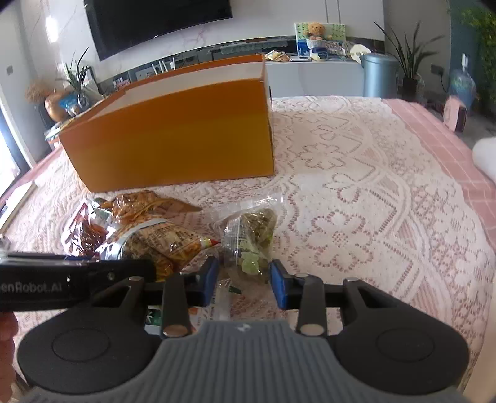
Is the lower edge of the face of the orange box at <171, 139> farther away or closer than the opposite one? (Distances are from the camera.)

Farther away.

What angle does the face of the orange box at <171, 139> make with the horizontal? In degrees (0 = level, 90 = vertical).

90°.

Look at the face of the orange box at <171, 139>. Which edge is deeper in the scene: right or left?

Left.

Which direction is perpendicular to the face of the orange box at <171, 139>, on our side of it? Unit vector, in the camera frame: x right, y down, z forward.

[-0.08, 0.69, -0.72]

